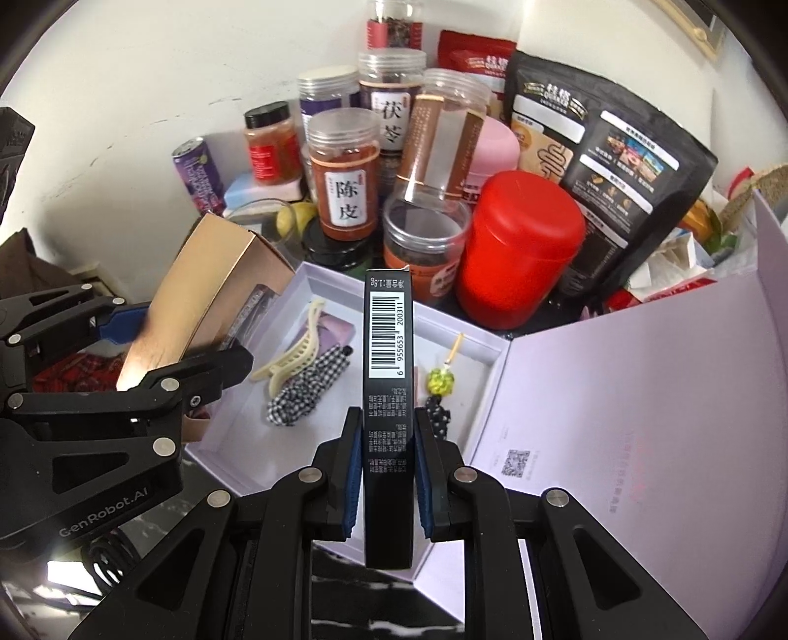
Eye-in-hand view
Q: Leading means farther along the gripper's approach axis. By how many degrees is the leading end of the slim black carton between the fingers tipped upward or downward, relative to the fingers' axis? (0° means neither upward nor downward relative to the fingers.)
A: 63° up
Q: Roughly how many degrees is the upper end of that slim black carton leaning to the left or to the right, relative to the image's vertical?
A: 0°
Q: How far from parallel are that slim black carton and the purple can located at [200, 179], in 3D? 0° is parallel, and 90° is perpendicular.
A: 73°
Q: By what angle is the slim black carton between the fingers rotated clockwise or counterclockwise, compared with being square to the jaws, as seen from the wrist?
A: 1° CCW
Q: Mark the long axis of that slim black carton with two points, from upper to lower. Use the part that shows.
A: [388, 269] and [390, 569]
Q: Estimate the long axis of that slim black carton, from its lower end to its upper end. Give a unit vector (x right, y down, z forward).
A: [-0.01, -0.96, 0.26]
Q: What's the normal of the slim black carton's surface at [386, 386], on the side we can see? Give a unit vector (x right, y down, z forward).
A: [-0.01, -0.27, -0.96]
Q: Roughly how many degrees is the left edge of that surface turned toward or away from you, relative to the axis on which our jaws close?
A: 2° away
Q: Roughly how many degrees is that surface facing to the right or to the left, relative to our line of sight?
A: 2° left
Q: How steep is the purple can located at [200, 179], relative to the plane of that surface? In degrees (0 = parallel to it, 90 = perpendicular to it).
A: 73°
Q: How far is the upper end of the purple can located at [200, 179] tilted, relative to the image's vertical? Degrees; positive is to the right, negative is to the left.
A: -21
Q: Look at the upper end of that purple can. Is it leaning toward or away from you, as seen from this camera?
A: toward
